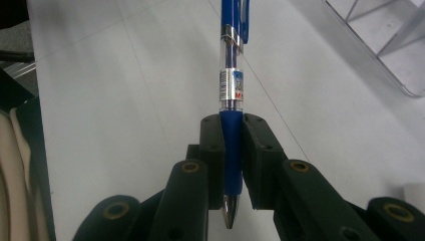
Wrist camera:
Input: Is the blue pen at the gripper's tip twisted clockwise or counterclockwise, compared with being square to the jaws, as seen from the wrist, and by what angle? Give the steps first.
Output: Ends: upper (232, 0); lower (232, 228)
Axis, lower to upper (right, down, forward): (0.00, -1.00, 0.00)
Fingers: (-0.01, -0.31, 0.95)
Result: 1° counterclockwise.
